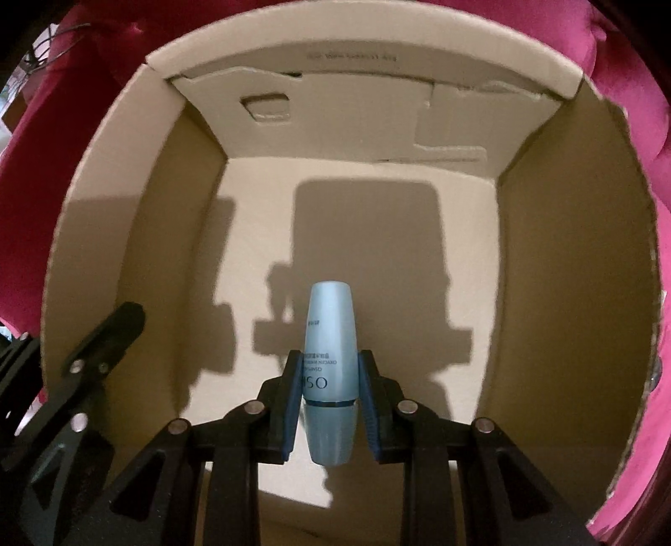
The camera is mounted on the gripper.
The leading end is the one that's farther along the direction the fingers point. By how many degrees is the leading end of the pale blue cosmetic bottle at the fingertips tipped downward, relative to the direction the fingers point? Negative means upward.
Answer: -61
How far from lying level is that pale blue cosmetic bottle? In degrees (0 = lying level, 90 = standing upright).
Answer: 7 degrees
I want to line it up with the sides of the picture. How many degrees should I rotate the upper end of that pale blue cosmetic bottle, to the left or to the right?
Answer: 0 degrees
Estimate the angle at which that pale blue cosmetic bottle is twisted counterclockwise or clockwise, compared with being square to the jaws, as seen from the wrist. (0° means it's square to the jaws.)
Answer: 0 degrees
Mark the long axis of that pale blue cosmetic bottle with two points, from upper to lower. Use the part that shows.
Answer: (330, 281) and (331, 467)
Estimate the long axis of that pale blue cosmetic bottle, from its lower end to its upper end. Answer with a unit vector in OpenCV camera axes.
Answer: x=-0.01, y=-0.95, z=0.31
